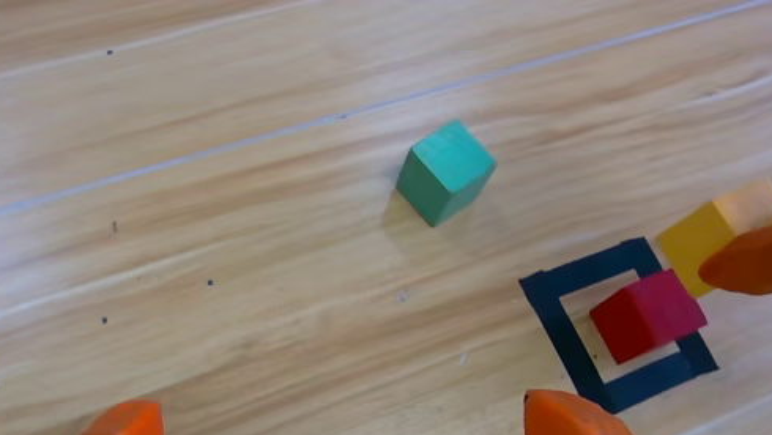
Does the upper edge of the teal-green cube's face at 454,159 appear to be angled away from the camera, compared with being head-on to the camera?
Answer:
Yes.
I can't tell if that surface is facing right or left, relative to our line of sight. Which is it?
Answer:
Right.
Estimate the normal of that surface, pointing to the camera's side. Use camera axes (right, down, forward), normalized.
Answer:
(0.20, -0.50, -0.84)
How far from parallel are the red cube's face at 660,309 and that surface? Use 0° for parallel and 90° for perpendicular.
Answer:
6 deg.
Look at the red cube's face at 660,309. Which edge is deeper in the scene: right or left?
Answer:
Right.
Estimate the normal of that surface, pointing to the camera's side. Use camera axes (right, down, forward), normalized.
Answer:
(0.19, -0.42, -0.89)
